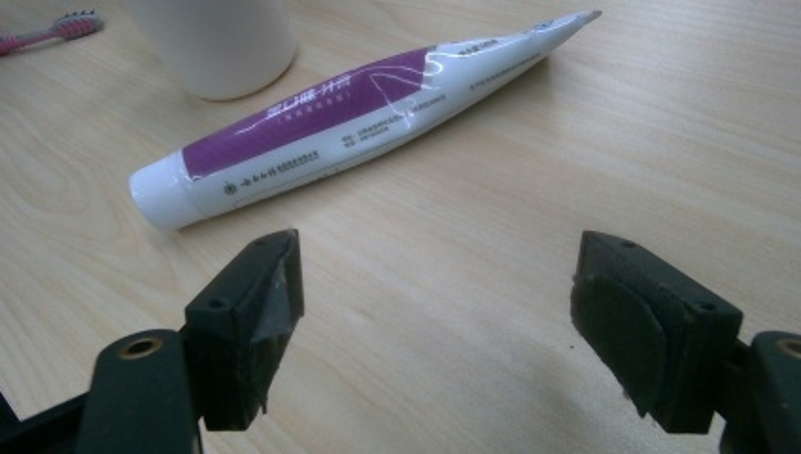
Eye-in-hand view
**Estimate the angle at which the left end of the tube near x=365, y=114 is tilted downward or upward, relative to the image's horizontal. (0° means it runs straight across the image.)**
Down by 23°.

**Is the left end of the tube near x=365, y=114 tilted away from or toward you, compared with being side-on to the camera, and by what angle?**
Toward by 7°.

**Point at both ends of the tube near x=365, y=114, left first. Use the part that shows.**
x=140, y=212 and x=600, y=14

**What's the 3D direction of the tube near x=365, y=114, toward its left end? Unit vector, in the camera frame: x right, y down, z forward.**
x=-0.91, y=0.41, z=-0.06

